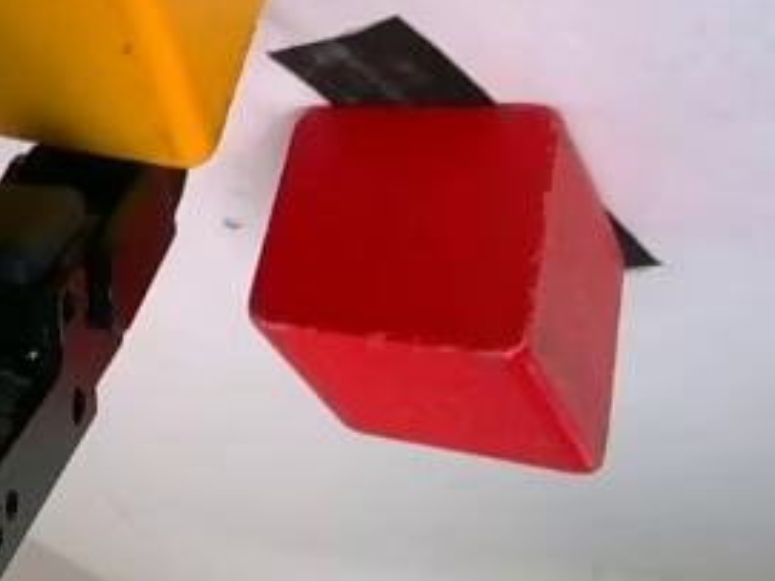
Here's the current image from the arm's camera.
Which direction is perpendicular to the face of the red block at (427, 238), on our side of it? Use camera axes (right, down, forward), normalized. [-0.32, -0.46, -0.83]
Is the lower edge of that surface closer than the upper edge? Yes
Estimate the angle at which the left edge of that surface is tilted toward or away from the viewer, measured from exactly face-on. 20° away
